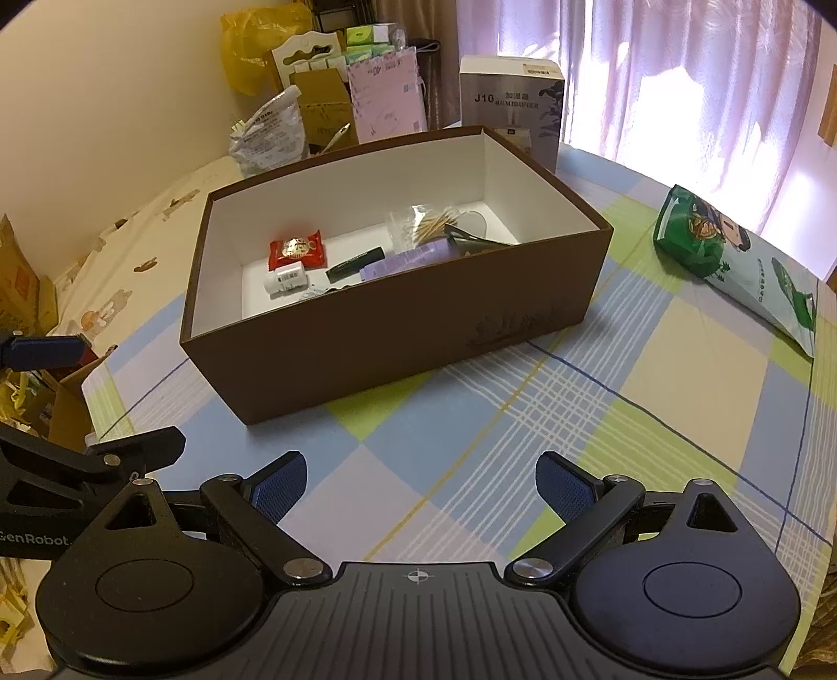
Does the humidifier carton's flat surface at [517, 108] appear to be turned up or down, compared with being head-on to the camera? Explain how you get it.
Normal (right, down, forward): x=-0.12, y=0.78, z=-0.61
Result: Down

